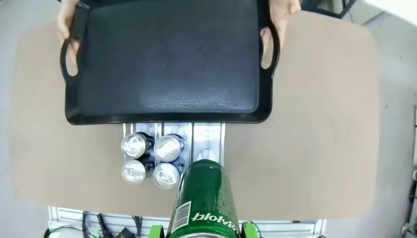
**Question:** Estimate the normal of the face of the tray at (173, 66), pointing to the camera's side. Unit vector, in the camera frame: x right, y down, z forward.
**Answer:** (-0.02, -0.03, -1.00)

